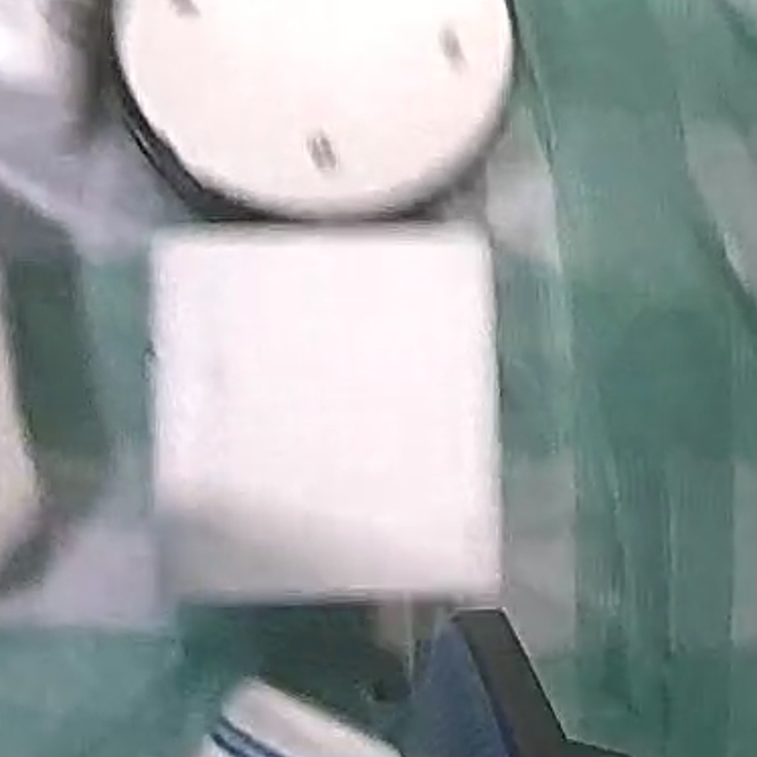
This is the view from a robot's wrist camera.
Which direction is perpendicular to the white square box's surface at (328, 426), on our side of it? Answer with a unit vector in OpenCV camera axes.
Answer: x=0.13, y=-0.11, z=-0.99
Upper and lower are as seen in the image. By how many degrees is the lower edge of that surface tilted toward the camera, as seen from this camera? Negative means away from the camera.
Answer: 4
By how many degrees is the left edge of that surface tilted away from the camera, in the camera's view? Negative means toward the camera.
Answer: -5
